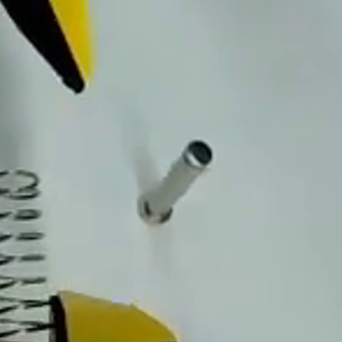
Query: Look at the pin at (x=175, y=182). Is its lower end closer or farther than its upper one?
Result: farther
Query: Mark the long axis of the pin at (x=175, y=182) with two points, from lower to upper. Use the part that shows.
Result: (x=142, y=219) and (x=207, y=144)
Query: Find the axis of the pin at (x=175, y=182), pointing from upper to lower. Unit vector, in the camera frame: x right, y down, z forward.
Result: (-0.35, 0.43, 0.83)
